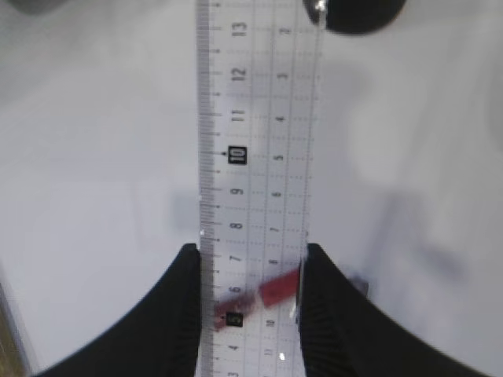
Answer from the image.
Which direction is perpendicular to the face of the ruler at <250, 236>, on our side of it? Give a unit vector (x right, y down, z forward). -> x=-0.09, y=0.26, z=-0.96
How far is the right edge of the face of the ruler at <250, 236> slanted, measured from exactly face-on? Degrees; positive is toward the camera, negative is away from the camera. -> 6
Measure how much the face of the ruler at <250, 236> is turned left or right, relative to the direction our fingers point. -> Left by 6 degrees
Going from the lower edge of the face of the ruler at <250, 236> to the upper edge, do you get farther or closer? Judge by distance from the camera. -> Closer
